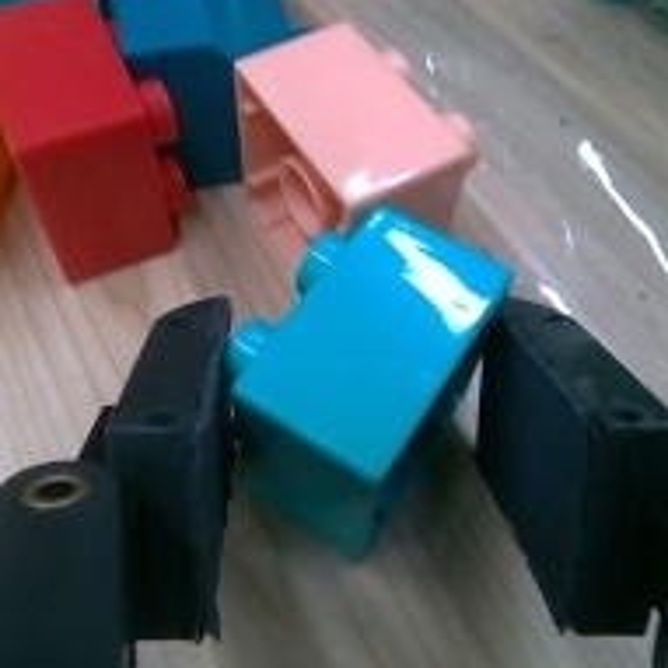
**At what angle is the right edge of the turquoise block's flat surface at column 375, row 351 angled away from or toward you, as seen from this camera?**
6 deg away from me

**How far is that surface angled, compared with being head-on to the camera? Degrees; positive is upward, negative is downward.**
27

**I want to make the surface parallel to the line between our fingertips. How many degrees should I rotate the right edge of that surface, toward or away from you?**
turn it 1 deg away from me

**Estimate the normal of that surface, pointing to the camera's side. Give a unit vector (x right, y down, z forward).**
(0.04, -0.47, -0.88)

